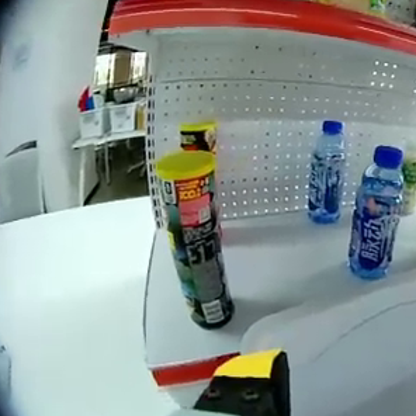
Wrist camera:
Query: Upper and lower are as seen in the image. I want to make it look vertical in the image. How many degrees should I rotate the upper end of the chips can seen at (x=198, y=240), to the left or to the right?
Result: Turn it to the right by 7 deg.
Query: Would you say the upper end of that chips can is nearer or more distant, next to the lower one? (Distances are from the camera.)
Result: Nearer.
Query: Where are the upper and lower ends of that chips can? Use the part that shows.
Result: (x=194, y=150) and (x=214, y=328)
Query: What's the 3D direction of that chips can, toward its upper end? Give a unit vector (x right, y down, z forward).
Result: (-0.04, -0.90, -0.44)
